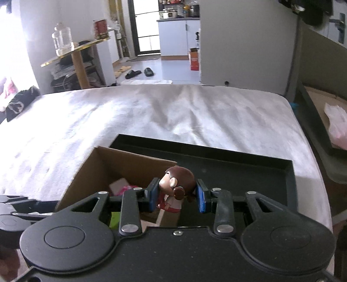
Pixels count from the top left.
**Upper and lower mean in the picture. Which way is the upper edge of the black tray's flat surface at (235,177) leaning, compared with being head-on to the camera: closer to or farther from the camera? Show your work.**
Normal (right, down, forward): x=-0.10, y=-0.71, z=-0.70
Result: farther from the camera

